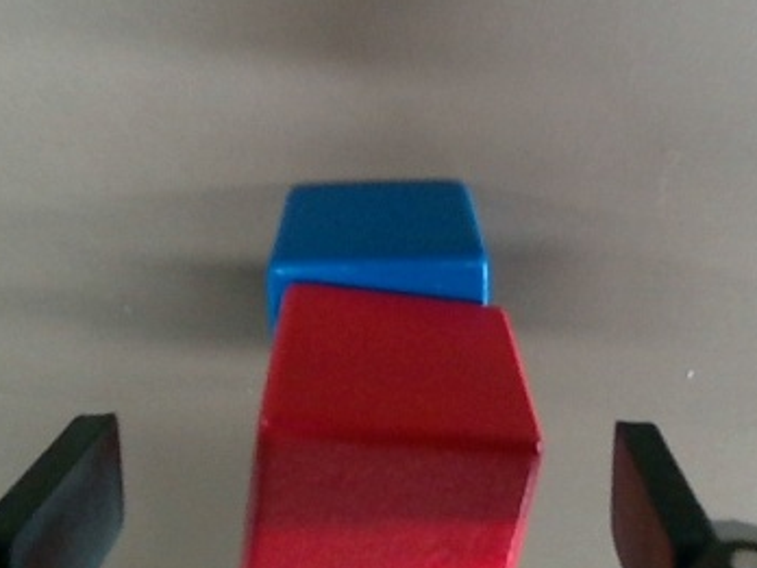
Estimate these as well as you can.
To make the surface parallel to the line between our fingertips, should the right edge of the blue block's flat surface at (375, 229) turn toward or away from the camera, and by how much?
Turn it 1° toward the camera
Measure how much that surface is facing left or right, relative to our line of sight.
3° left
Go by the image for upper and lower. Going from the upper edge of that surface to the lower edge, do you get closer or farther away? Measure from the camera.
Closer
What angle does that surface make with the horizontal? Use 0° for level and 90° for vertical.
88°
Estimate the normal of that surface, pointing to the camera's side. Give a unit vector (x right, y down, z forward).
(-0.02, -0.87, -0.49)
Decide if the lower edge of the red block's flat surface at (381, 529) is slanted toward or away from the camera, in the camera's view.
Away
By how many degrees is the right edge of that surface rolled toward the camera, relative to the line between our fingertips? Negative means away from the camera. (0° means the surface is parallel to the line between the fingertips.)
-3
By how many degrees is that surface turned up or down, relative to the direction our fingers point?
8° down
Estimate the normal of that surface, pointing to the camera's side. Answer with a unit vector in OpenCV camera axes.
(0.01, 0.42, -0.91)
